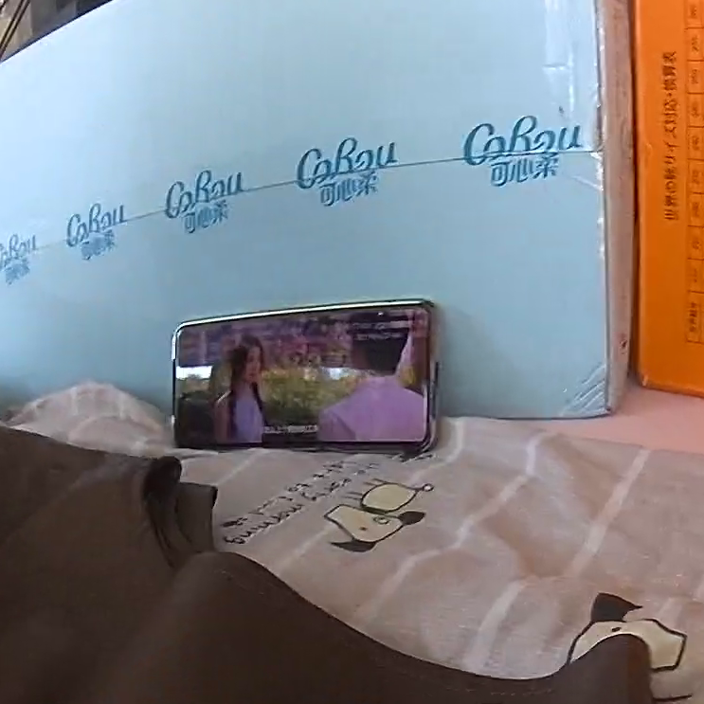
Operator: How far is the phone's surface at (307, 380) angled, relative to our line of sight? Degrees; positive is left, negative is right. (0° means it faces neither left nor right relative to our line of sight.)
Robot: 30
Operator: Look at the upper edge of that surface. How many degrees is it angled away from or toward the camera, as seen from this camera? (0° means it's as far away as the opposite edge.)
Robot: 5° away
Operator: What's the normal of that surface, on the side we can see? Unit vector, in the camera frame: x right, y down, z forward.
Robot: [-0.44, -0.12, -0.89]
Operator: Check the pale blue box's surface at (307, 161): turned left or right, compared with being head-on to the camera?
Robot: left
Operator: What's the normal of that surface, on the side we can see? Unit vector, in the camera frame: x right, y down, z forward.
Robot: [-0.39, 0.33, -0.86]
